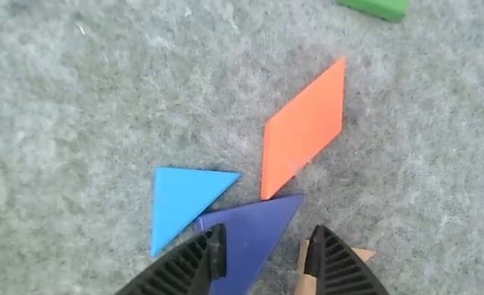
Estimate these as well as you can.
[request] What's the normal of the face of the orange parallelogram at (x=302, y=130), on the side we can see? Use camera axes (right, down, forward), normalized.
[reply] (0.22, -0.14, -0.96)
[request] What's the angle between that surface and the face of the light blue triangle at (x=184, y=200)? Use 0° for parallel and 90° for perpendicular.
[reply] 2 deg.
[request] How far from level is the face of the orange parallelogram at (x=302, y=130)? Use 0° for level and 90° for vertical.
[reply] 1 deg.
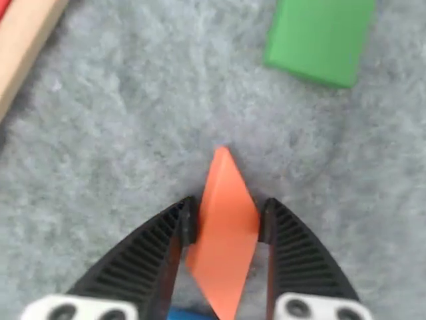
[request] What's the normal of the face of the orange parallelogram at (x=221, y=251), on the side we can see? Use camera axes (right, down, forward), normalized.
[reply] (0.21, 0.20, -0.96)
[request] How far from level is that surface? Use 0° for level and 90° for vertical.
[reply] 4 deg.
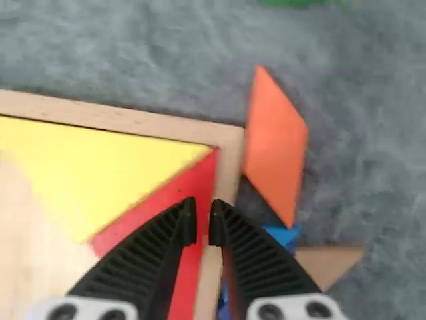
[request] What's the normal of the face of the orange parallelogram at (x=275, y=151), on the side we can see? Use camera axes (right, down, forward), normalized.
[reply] (0.03, 0.07, -1.00)
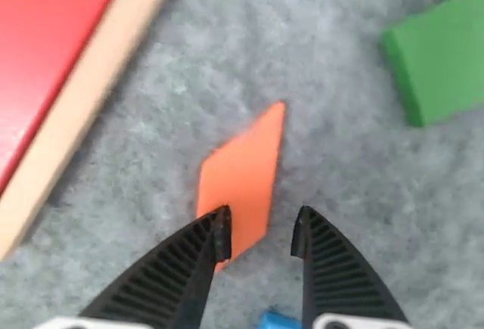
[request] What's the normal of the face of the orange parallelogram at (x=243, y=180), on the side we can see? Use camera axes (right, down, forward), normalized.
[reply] (0.10, 0.23, -0.97)
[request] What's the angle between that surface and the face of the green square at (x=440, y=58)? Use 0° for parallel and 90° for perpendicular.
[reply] 2 deg.
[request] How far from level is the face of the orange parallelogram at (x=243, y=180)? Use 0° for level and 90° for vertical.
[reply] 1 deg.
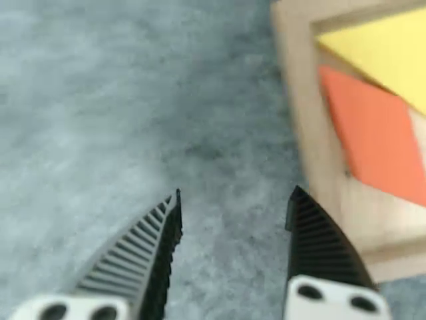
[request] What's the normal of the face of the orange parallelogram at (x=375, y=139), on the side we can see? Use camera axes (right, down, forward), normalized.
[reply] (0.02, 0.27, -0.96)
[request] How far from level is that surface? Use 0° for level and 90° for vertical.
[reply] 1 deg.
